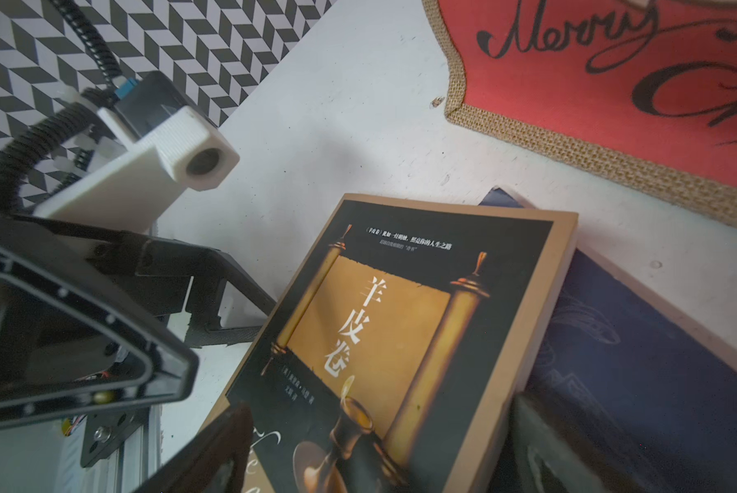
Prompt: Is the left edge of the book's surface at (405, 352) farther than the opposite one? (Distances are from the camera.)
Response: Yes

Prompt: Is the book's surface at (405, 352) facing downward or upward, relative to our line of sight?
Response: Upward

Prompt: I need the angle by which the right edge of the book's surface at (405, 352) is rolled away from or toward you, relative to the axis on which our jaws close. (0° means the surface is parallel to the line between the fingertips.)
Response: Toward me by 33°

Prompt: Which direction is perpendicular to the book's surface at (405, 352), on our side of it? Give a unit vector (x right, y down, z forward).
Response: [-0.52, -0.58, -0.63]

